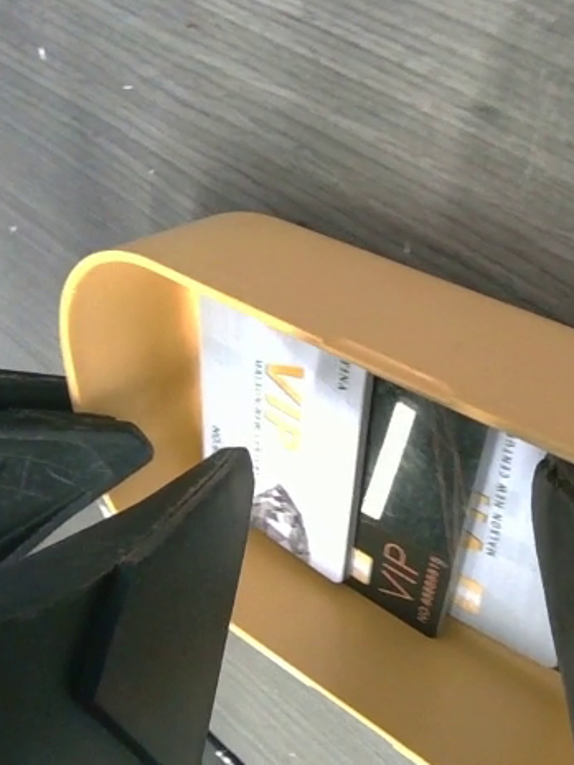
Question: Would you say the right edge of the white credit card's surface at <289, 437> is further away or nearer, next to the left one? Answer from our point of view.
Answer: Nearer.

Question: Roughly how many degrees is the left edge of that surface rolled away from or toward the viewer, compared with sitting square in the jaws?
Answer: 35 degrees away from the viewer.

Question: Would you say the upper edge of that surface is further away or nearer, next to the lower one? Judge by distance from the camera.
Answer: Nearer.

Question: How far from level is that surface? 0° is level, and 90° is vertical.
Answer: 3 degrees.

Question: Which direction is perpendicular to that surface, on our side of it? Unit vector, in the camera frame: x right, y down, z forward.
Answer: [-0.68, 0.38, -0.63]

